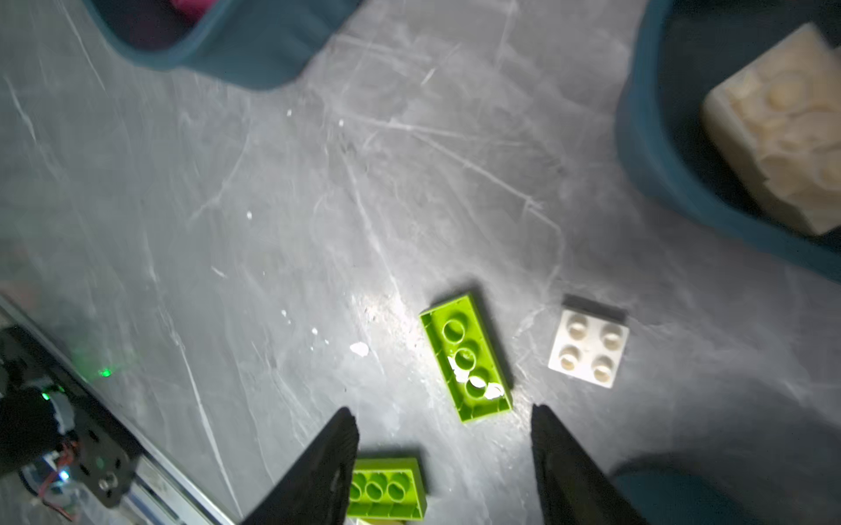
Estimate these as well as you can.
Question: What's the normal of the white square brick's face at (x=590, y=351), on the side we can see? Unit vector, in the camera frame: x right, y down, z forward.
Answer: (-0.31, 0.13, -0.94)

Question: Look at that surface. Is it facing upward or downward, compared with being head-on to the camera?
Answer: down

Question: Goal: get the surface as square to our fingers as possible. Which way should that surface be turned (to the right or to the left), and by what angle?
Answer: turn it right by 16 degrees

